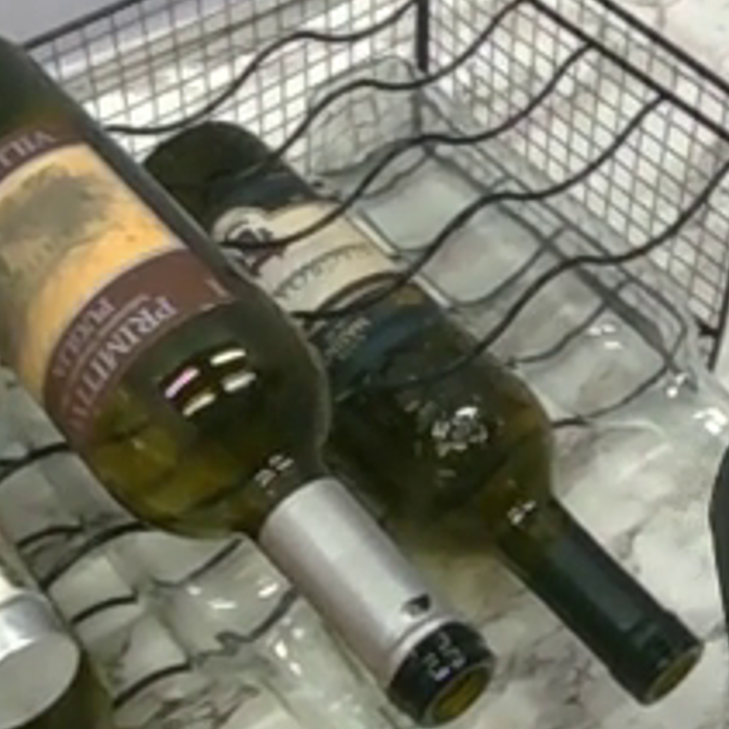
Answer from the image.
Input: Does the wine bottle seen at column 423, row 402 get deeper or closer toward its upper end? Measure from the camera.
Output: deeper
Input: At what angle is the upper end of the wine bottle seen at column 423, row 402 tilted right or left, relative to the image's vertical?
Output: left by 39 degrees
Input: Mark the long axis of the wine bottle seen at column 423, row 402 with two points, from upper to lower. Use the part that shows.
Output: column 191, row 119 and column 664, row 695
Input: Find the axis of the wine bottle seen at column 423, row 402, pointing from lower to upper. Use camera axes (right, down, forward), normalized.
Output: x=-0.58, y=-0.72, z=0.39
